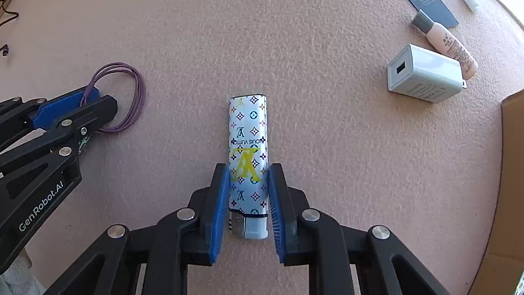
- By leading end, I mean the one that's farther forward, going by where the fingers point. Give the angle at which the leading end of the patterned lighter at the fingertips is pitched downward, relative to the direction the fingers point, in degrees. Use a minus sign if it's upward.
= -56
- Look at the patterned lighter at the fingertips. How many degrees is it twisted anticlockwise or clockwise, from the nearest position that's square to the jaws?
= 2° anticlockwise.
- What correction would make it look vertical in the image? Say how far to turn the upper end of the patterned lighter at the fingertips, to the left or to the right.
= Turn it 1° right.
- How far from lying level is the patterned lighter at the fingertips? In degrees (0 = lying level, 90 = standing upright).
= 4°.
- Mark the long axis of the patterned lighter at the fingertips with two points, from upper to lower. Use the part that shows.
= column 246, row 94 and column 249, row 239
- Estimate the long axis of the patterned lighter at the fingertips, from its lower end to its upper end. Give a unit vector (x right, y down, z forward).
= [-0.04, -0.99, 0.17]
